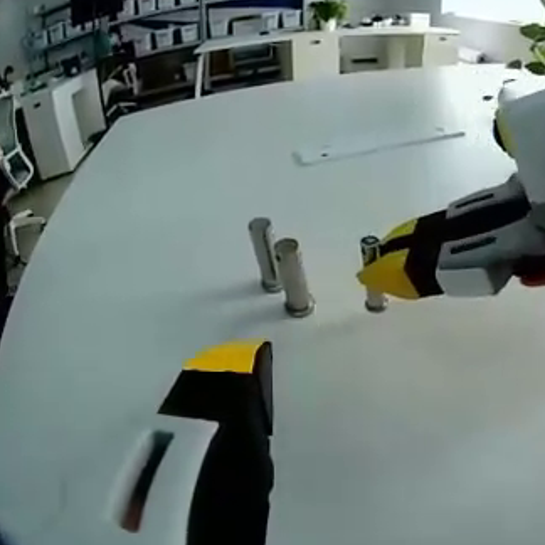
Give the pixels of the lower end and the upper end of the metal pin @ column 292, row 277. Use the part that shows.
column 302, row 316 and column 284, row 238
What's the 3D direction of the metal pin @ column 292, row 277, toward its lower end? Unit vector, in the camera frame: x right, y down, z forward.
[0.19, 0.75, 0.63]
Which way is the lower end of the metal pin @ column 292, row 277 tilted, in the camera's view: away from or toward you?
away
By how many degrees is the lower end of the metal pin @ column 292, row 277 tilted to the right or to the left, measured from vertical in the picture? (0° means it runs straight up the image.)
right by 13°
